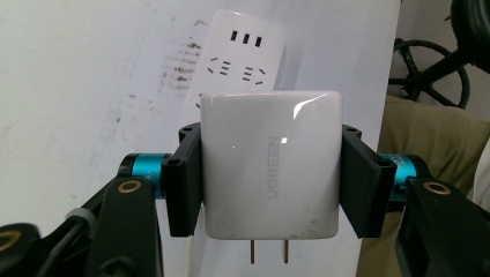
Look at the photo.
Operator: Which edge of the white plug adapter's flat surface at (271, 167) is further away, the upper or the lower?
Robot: lower
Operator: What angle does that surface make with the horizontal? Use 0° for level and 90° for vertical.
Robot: 16 degrees
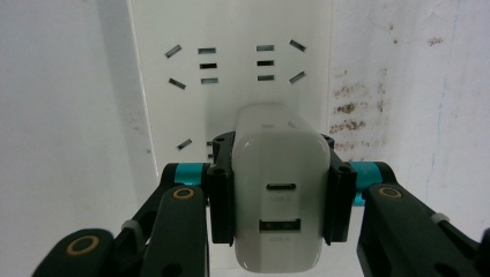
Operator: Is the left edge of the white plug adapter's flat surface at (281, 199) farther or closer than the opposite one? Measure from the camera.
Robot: closer
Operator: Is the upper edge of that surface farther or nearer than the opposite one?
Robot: nearer
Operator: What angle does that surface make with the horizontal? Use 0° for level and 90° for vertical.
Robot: 2 degrees
